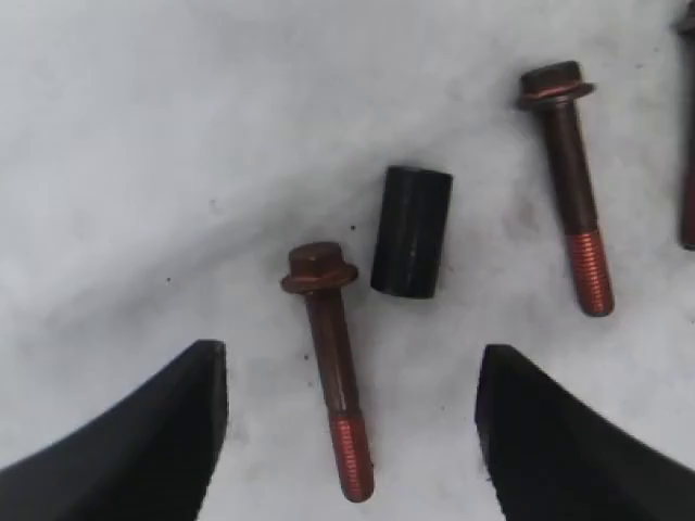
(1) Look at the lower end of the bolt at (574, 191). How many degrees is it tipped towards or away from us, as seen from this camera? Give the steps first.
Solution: Ends: lower (599, 316); upper (549, 65)
Axis, upper to lower (right, down, forward): [0.28, 0.92, 0.27]
Result: Away from us by 15 deg
